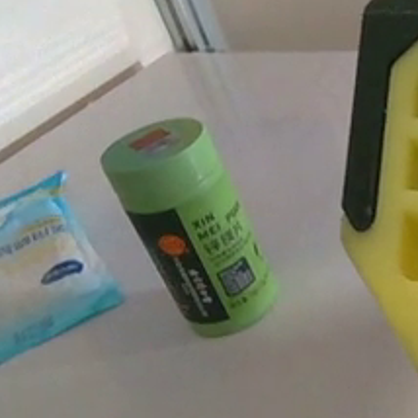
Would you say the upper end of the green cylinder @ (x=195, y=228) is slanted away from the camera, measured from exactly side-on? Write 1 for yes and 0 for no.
0
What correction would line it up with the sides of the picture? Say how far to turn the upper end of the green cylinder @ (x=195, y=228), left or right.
turn it right by 29 degrees
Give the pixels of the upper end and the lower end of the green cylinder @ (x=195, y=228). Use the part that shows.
(x=140, y=128) and (x=249, y=324)
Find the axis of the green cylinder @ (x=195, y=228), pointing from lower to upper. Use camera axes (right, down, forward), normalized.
(-0.40, -0.81, -0.44)
